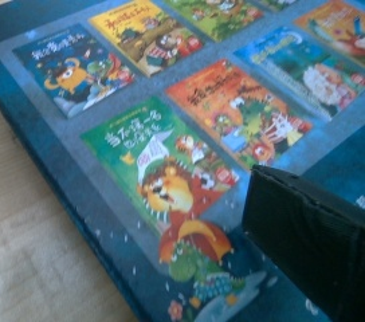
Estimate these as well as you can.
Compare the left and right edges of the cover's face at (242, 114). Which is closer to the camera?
the left edge
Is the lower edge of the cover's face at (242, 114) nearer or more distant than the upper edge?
nearer
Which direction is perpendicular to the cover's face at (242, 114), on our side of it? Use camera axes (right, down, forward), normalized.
[0.29, -0.49, -0.82]
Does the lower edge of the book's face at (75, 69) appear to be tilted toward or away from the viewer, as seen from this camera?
toward the viewer
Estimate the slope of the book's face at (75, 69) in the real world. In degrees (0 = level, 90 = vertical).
0 deg
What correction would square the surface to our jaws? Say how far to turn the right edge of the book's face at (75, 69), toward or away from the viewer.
0 deg
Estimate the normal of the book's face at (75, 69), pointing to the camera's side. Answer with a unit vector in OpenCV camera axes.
[0.29, -0.48, -0.83]
